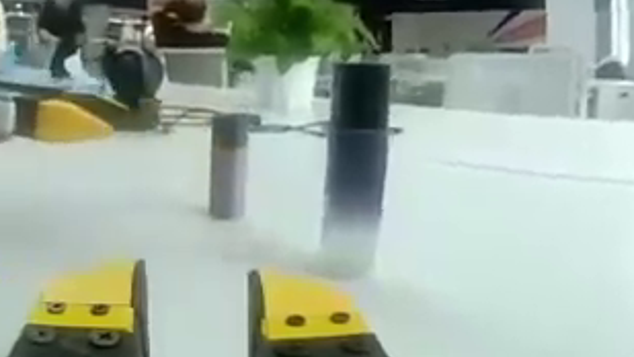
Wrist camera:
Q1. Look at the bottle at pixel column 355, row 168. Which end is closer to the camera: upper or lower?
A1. the upper end

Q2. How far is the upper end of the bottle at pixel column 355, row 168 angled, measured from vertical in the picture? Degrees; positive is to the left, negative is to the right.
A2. -6

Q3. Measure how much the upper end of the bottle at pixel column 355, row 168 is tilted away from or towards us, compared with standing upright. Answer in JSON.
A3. {"direction": "away", "degrees": 1}

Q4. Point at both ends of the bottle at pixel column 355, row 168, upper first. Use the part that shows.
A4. column 363, row 61 and column 342, row 273

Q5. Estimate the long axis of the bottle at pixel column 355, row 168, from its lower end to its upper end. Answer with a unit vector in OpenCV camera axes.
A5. x=0.07, y=-0.96, z=-0.26

